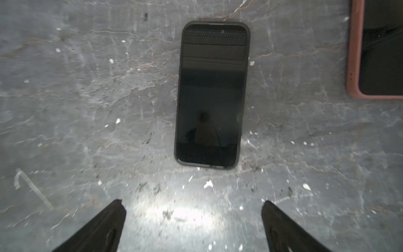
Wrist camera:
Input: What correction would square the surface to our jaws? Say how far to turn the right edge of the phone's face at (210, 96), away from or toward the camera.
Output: turn it 5 deg away from the camera
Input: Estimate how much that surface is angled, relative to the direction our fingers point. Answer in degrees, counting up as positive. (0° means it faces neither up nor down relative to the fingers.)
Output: 24
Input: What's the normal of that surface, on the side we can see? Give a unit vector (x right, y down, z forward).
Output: [-0.04, 0.04, -1.00]
